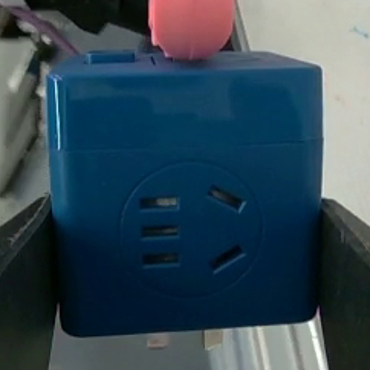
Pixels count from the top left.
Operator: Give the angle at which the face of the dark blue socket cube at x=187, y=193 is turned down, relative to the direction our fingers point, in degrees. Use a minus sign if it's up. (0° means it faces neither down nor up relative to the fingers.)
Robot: -40
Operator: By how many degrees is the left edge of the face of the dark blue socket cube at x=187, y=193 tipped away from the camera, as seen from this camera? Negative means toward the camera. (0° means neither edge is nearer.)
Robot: -5
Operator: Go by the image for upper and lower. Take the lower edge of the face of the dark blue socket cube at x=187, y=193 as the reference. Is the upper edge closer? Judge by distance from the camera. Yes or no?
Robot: yes
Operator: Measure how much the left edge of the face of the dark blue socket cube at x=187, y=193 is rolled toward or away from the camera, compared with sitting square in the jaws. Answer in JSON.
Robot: {"direction": "toward", "degrees": 6}
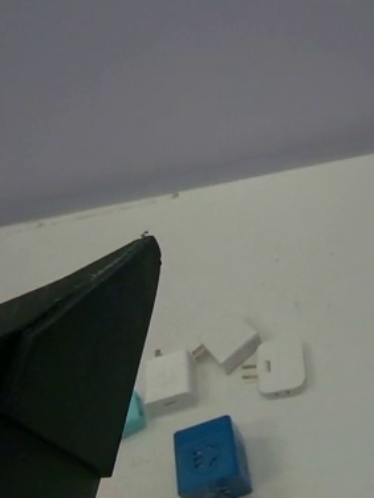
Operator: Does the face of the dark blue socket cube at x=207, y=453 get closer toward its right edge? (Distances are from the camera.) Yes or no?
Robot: yes
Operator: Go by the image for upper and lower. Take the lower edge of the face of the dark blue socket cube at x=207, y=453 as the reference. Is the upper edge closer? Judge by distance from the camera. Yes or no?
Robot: no
